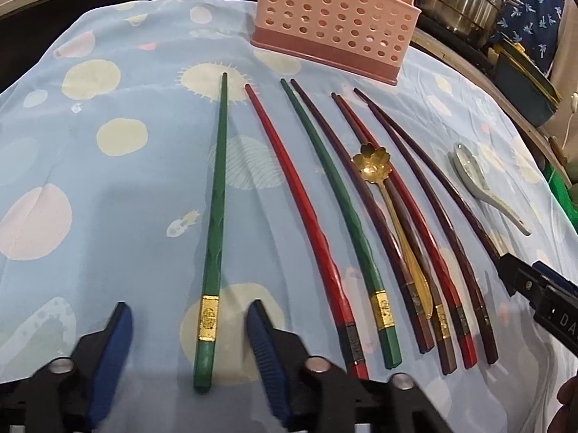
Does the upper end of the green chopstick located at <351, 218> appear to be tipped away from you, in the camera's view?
Yes.
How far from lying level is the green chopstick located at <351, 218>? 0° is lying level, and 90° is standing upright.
0°.
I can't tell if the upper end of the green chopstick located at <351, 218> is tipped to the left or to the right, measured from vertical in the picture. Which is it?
Left.
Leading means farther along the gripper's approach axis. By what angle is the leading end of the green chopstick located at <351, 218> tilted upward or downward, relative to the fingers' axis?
41° up.
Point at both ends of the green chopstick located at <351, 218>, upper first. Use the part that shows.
<281, 79> and <394, 367>
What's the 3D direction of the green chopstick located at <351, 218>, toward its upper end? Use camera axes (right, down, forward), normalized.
x=-0.24, y=-0.81, z=0.54
